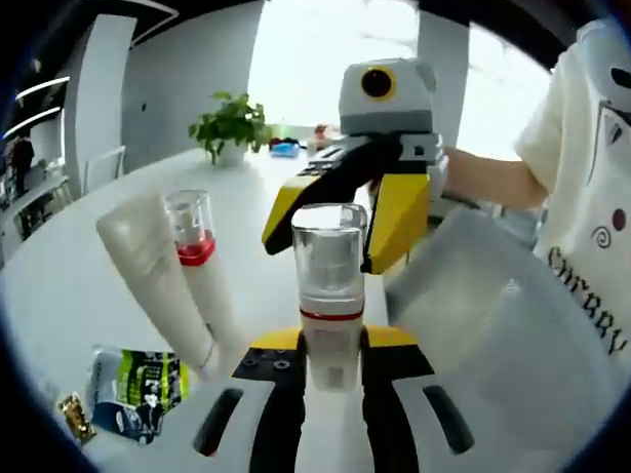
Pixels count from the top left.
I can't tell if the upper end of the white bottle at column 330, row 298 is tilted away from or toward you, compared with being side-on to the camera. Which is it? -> Toward.
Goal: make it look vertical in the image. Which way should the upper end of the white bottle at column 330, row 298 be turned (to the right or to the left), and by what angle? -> Turn it right by 2 degrees.
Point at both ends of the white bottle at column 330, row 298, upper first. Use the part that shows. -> column 326, row 204 and column 334, row 390
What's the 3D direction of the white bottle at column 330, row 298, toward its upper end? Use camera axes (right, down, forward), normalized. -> x=-0.05, y=-0.96, z=-0.29
